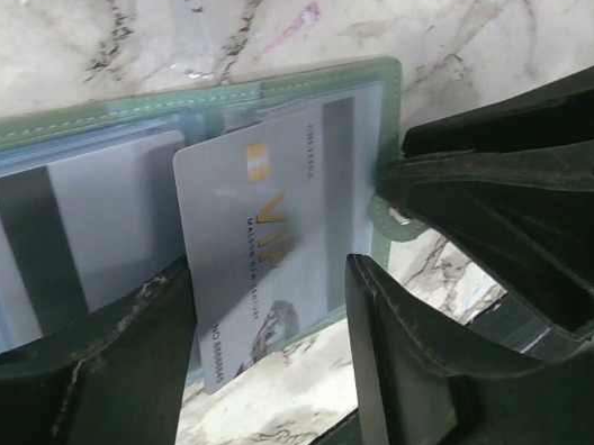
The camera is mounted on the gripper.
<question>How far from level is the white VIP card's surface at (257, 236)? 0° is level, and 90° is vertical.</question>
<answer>8°</answer>
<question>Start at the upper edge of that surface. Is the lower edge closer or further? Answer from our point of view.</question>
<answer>further</answer>
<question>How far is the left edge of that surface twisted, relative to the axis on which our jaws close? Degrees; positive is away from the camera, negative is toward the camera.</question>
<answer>-40</answer>
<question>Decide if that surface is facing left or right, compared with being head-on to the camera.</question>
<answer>right</answer>
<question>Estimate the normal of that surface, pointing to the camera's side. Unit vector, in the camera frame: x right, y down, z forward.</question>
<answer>(0.66, 0.35, -0.67)</answer>
